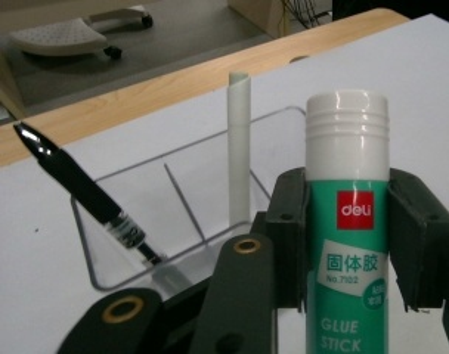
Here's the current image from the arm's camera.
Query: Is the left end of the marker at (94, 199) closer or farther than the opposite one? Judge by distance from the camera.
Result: closer
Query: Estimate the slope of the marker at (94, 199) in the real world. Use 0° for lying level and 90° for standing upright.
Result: 62 degrees
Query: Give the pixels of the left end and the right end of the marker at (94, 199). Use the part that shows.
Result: (17, 123) and (158, 263)
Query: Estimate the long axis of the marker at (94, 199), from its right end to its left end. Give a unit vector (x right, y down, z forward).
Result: x=-0.49, y=-0.76, z=-0.42
